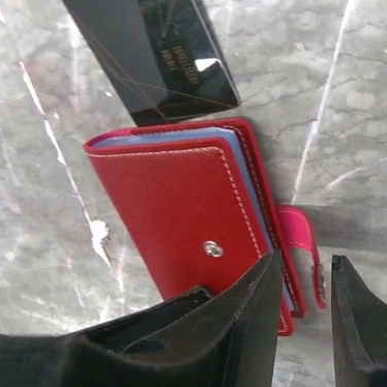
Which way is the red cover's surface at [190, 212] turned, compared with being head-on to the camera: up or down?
Down
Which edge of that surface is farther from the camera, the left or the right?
Left
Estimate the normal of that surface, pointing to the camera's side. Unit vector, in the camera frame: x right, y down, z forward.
(-0.49, 0.53, -0.69)
